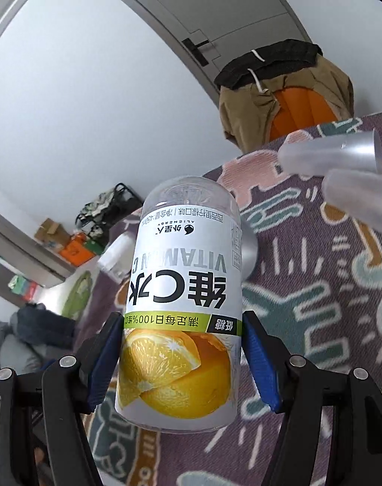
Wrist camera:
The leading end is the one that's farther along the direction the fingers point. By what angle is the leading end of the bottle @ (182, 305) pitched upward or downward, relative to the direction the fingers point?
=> 53 degrees up.
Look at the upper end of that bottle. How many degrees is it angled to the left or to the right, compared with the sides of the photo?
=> 3 degrees right.
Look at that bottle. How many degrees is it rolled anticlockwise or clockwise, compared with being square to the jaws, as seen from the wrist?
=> 4 degrees clockwise.
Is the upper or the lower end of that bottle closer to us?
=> Lower.
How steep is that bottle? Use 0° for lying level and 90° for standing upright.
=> 13 degrees.
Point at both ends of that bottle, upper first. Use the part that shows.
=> (189, 176) and (174, 433)
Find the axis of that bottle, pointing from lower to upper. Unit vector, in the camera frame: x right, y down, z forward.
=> (0.04, -0.90, 0.44)
